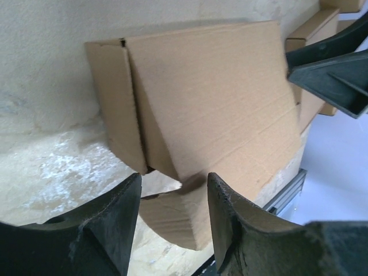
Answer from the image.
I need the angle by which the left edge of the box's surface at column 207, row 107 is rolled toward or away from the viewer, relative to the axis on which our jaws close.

Toward the viewer by 39°.

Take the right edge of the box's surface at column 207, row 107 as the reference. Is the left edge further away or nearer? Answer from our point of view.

Nearer.

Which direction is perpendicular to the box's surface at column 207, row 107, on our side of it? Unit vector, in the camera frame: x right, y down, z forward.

(0.63, -0.01, -0.77)

